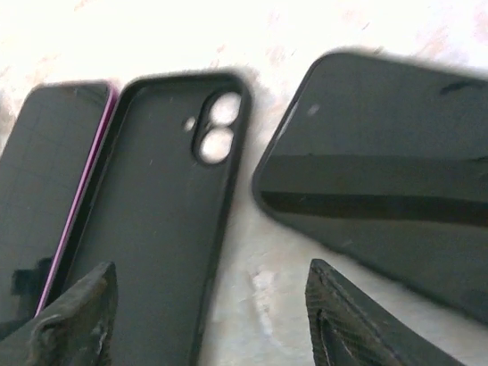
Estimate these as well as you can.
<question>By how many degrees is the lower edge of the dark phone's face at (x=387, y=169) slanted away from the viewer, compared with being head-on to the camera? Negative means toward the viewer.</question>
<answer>-20</answer>
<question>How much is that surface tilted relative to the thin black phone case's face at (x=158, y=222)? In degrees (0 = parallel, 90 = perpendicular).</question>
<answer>2 deg</answer>
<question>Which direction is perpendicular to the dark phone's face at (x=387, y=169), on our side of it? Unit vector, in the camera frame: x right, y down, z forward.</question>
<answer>[-0.28, -0.31, -0.91]</answer>
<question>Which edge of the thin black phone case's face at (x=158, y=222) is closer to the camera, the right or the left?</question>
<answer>the right edge</answer>
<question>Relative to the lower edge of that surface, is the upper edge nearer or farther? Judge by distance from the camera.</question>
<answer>farther</answer>
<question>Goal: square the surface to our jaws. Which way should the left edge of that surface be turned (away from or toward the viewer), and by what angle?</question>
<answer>turn it toward the viewer by 22 deg</answer>
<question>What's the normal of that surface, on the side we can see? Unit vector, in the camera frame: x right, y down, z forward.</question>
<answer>[-0.30, -0.32, -0.90]</answer>
